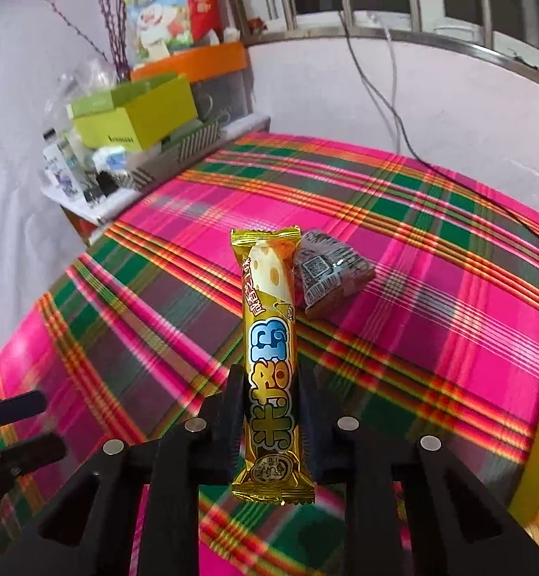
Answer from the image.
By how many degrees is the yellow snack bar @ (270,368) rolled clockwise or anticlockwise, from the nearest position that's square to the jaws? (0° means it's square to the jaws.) 2° anticlockwise
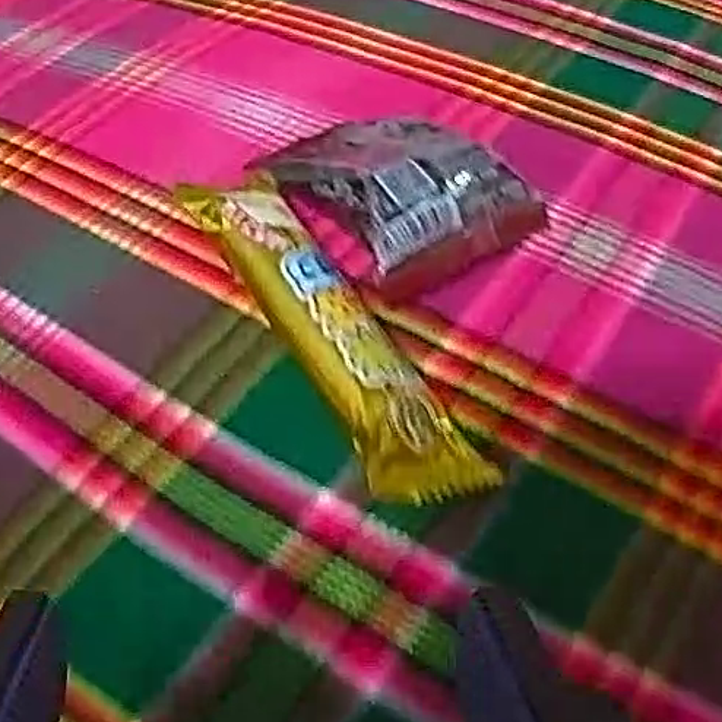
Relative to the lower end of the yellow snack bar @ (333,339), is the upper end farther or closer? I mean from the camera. Farther
